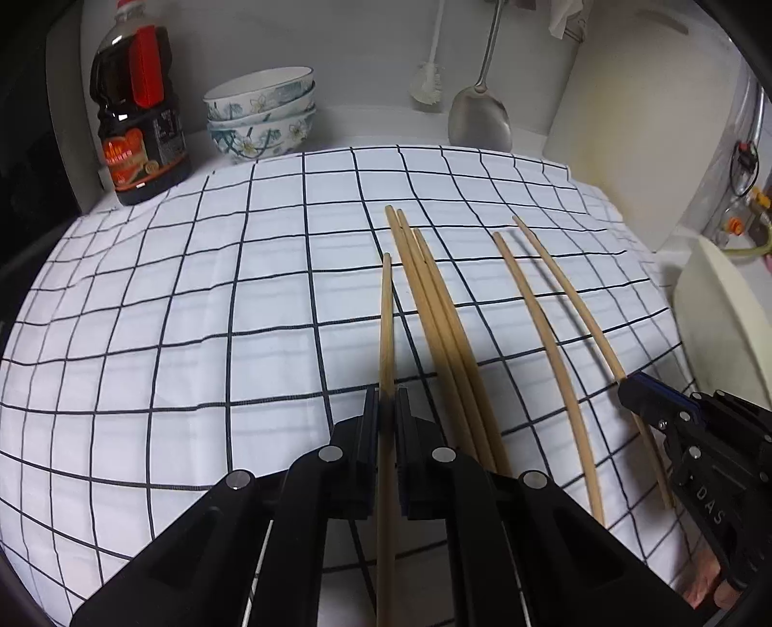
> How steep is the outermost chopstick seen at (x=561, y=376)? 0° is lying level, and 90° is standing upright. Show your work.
Ends: upper (x=495, y=232); lower (x=599, y=527)
Axis, lower to upper (right, down, forward): x=-0.10, y=-0.79, z=0.60
Up: x=0.11, y=-0.61, z=-0.78
Result: 0 degrees.
